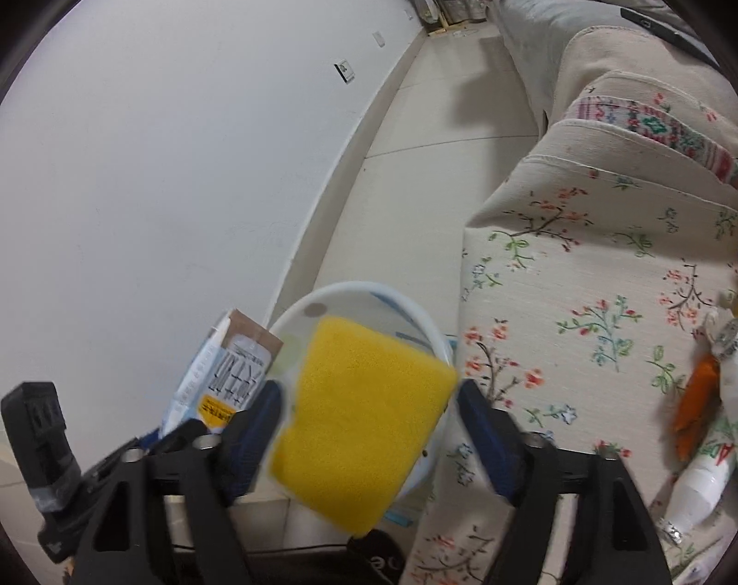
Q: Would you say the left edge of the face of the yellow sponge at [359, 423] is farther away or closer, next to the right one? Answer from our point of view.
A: farther away
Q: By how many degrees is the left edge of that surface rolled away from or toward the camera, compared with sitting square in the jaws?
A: 13 degrees away from the camera
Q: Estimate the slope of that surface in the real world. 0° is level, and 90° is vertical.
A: 20 degrees
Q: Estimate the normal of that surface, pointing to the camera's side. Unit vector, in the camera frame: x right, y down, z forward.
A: x=-0.22, y=-0.24, z=-0.95
